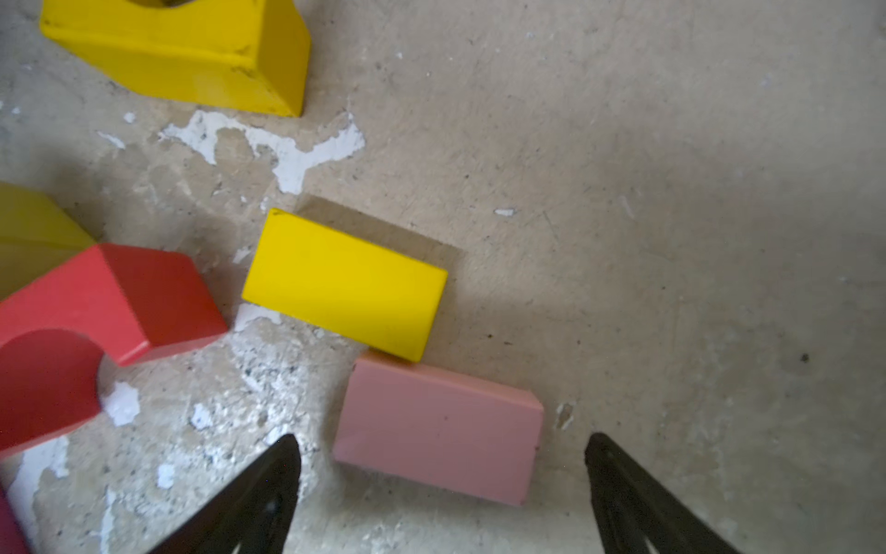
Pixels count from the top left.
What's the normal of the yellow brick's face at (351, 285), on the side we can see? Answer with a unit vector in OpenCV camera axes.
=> x=0.02, y=0.00, z=-1.00
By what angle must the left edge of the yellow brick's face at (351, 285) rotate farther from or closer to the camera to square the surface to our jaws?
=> 0°
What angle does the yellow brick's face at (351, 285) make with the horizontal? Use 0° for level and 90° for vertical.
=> 1°
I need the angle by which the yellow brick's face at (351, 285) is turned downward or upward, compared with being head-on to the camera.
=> 1° down
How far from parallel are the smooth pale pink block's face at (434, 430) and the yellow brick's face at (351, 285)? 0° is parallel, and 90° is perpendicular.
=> 2°
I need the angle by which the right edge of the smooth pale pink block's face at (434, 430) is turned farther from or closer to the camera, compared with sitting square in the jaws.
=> 1° farther
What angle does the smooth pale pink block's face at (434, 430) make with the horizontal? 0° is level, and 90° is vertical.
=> 0°
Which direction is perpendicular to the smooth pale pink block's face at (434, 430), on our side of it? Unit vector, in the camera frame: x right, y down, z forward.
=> x=0.03, y=-0.02, z=-1.00
